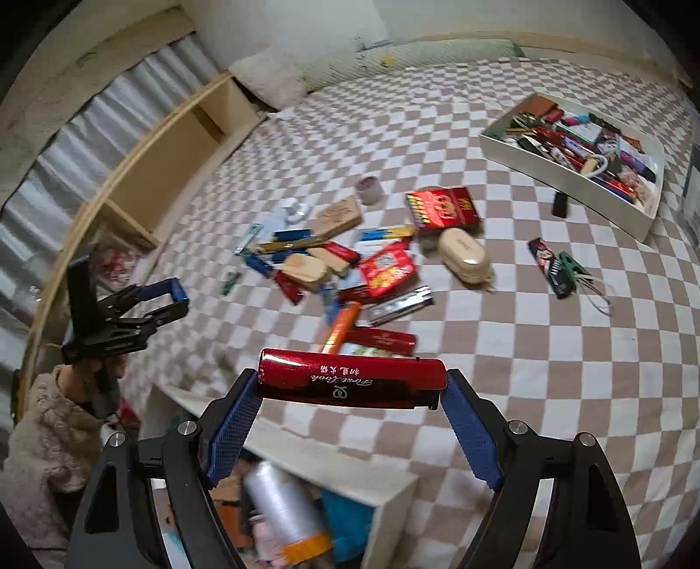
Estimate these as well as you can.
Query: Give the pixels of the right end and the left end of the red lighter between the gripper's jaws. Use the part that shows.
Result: (447,387) and (257,370)
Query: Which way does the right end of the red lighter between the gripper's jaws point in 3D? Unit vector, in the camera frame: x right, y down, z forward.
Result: (1.00, 0.08, -0.05)
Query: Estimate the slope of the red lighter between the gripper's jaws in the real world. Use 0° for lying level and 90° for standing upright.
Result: 23 degrees
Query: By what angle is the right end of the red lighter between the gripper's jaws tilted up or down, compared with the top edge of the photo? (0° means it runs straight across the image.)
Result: 5 degrees down
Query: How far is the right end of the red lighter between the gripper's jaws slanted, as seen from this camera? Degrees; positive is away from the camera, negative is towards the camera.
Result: -1
